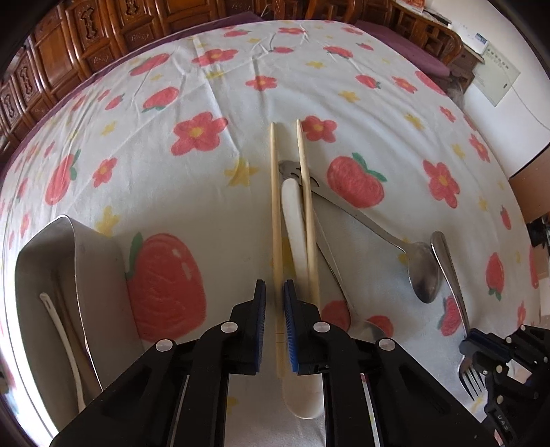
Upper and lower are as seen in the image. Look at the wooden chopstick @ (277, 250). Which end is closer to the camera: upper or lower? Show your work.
Ends: upper (272, 122); lower (281, 378)
Axis, lower to upper (right, down, forward): x=-0.03, y=-0.94, z=0.33
Result: Lower
